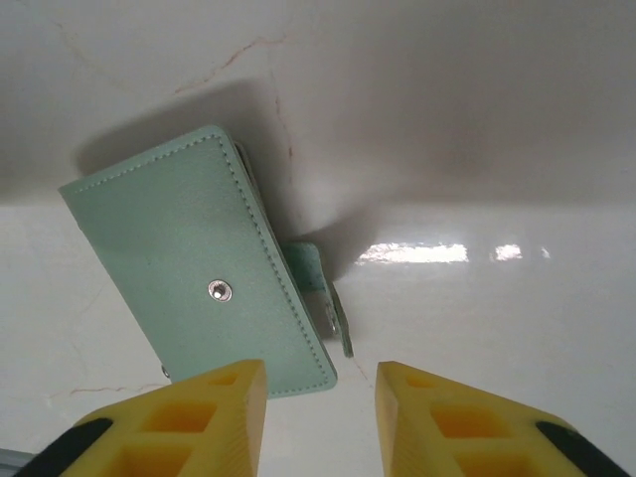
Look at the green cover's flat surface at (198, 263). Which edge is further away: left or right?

the left edge

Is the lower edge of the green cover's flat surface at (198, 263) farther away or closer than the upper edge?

farther away

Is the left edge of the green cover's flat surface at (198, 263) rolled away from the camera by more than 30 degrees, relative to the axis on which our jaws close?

no

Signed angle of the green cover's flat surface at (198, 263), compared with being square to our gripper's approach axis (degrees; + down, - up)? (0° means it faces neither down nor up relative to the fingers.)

-1

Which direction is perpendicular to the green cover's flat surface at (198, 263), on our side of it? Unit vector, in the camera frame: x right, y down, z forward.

x=-0.25, y=0.41, z=-0.88

